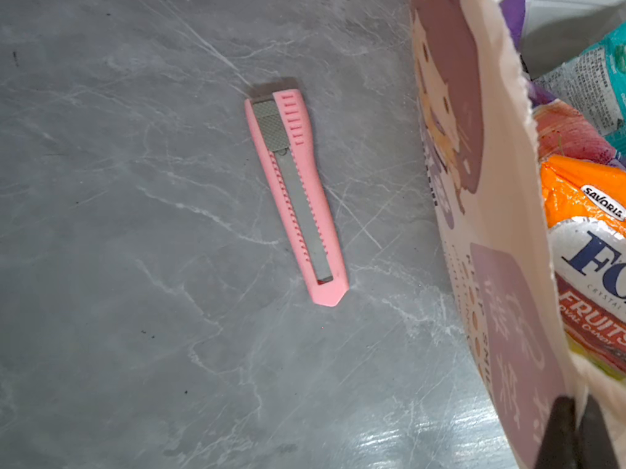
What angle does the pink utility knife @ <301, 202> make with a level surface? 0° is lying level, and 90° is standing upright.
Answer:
3°
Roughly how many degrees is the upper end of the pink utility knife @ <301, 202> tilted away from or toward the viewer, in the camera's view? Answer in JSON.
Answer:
{"direction": "none", "degrees": 0}
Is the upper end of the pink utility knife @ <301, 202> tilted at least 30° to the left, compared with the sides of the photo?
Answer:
no
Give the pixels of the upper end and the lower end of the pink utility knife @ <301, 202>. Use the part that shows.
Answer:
<268, 92> and <333, 306>
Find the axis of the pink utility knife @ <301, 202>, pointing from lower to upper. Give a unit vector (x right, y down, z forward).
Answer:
(-0.28, -0.96, -0.06)
